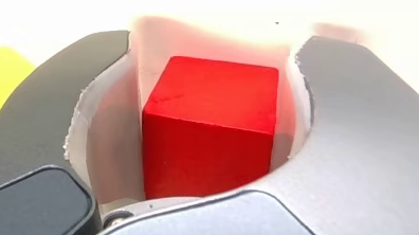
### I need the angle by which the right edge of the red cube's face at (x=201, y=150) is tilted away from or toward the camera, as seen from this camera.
toward by 16°

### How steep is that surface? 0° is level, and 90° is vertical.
6°

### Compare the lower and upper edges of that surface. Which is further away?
lower

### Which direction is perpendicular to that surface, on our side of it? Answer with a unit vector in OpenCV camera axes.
(-0.21, 0.46, -0.86)

